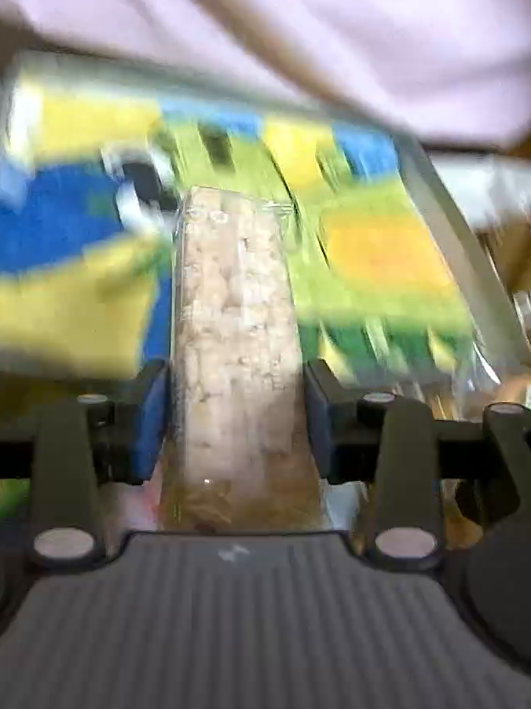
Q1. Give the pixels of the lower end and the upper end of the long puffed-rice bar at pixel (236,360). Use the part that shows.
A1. (246,532) and (227,187)

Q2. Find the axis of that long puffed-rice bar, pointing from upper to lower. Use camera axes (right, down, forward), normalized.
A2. (0.08, 0.83, -0.55)

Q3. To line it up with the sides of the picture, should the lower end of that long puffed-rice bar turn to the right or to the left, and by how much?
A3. Turn it 3° left

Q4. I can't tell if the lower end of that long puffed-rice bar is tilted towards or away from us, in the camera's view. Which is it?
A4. Towards

